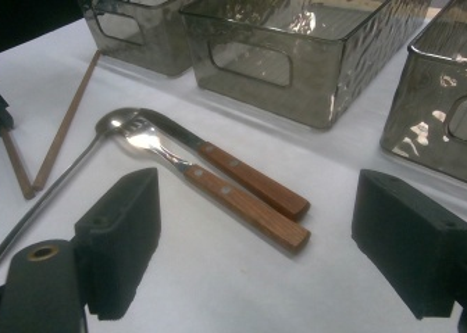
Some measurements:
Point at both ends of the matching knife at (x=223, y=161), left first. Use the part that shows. (x=141, y=108) and (x=305, y=213)
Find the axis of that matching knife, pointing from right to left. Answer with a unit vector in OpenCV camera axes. x=-0.68, y=-0.44, z=0.58
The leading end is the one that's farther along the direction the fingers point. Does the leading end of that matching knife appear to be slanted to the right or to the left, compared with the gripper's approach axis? to the left
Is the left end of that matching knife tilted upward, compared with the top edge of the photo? yes
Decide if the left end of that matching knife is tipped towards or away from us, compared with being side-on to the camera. away from us
